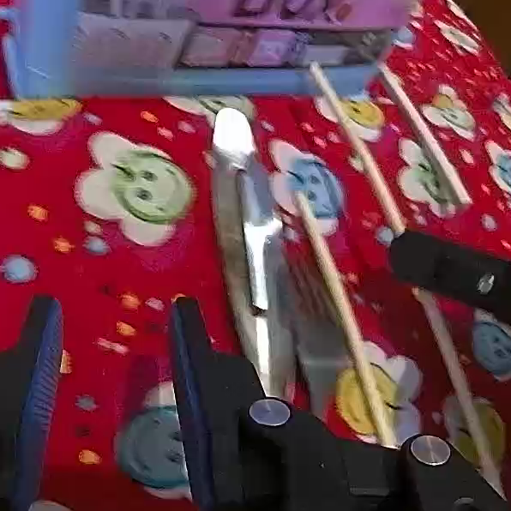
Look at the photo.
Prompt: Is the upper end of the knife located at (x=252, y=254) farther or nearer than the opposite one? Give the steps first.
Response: Ends: upper (x=225, y=108); lower (x=272, y=400)
Axis, lower to upper (right, down, forward): x=-0.16, y=-0.90, z=0.40
Result: farther

